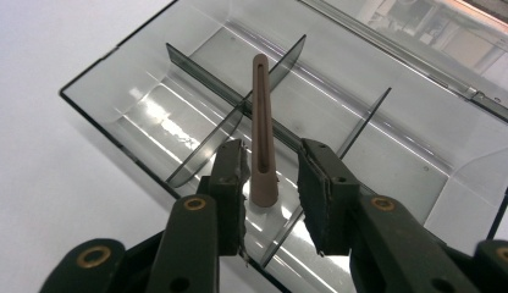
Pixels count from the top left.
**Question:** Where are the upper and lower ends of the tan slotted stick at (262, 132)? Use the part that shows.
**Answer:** (259, 54) and (265, 208)

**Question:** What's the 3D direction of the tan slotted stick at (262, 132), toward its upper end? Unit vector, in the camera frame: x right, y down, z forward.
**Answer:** x=-0.03, y=-0.99, z=0.13

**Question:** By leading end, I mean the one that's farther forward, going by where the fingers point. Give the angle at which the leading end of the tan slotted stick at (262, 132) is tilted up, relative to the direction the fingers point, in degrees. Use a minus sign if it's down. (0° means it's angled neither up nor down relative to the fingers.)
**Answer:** 65

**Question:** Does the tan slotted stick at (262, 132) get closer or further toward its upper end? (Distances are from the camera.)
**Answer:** Further

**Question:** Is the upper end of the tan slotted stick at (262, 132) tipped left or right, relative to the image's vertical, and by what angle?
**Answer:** 2° left

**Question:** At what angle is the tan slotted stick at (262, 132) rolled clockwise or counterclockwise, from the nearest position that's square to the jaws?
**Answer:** 2° counterclockwise

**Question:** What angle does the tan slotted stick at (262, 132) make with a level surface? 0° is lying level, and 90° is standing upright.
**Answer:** 12°

